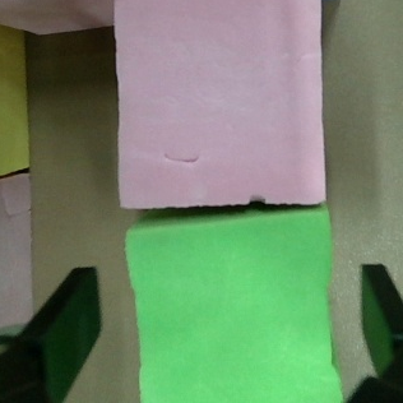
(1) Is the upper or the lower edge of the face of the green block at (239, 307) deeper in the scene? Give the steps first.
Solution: Normal (right, down, forward): [-0.15, 0.18, -0.97]
Result: Lower
